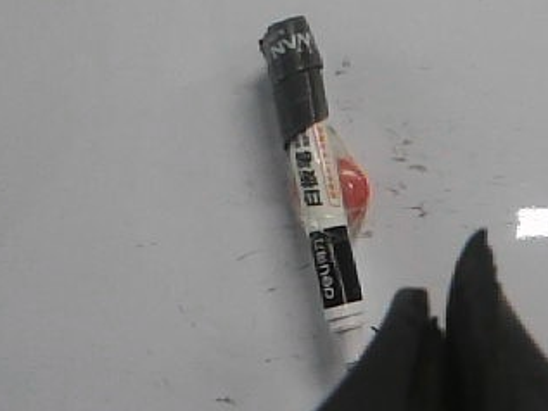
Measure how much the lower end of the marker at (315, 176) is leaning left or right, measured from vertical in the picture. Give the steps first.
Ends: lower (348, 334); upper (282, 18)
Result: 12 deg right
